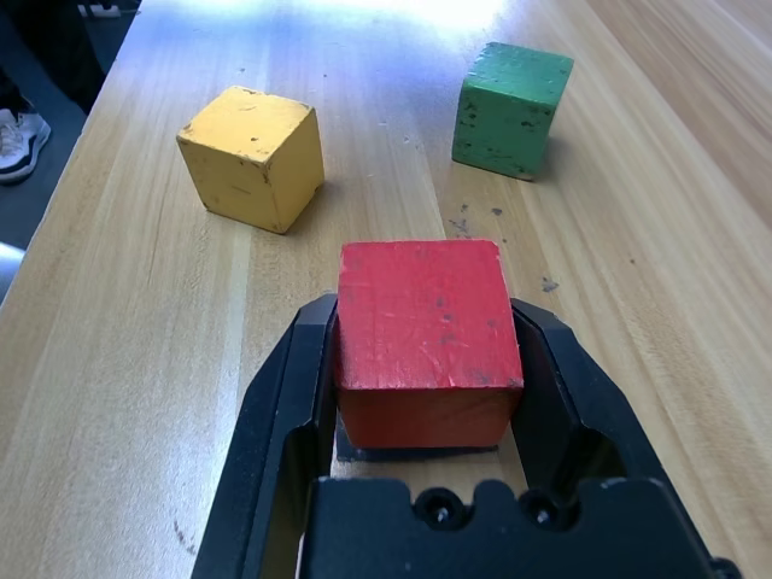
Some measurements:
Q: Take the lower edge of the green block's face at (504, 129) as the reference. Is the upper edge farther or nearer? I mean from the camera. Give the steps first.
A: Normal (right, down, forward): x=-0.35, y=0.72, z=-0.60
Result: nearer
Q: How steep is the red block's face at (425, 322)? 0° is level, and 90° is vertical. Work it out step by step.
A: Normal (right, down, forward): x=-0.03, y=-0.55, z=-0.83
Up: x=0.02, y=-0.59, z=-0.81
Result: 4 degrees
